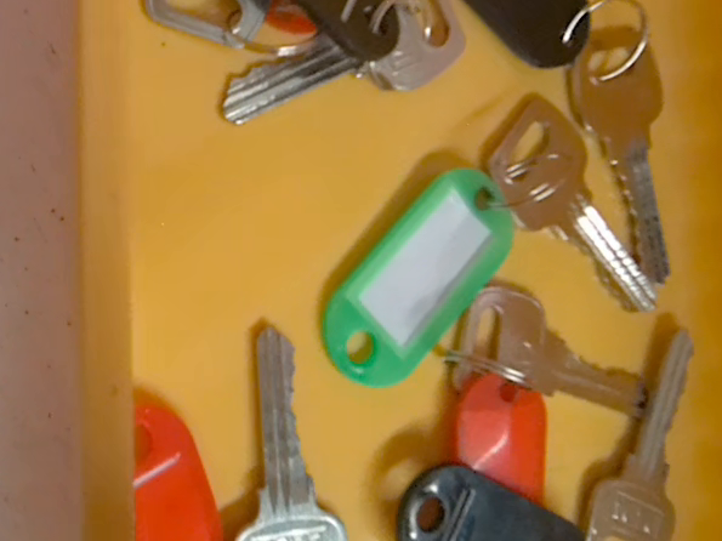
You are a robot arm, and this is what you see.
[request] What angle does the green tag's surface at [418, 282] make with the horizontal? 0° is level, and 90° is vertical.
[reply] 4°
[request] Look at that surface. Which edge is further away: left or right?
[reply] the right edge
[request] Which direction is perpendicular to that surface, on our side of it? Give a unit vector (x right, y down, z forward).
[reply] (0.45, 0.08, -0.89)
